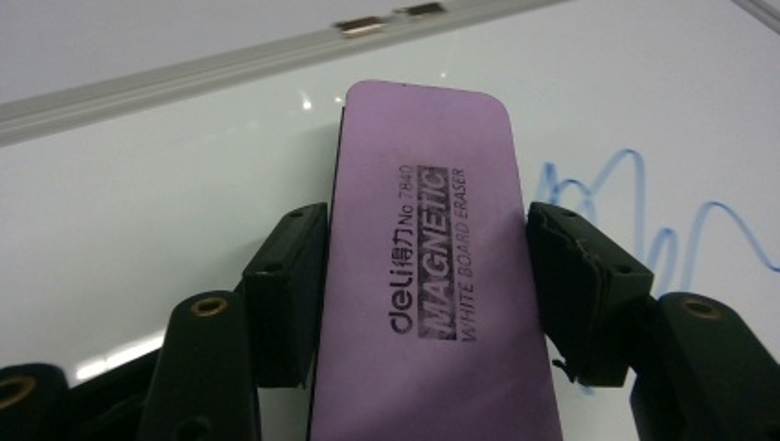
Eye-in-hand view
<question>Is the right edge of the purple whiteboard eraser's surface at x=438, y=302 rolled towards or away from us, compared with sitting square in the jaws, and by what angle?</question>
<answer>6 degrees away</answer>
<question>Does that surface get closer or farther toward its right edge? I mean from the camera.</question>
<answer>farther</answer>
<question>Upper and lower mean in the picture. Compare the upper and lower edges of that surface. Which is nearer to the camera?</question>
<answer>lower</answer>
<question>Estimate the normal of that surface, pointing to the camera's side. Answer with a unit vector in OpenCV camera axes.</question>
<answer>[0.11, -0.46, -0.88]</answer>
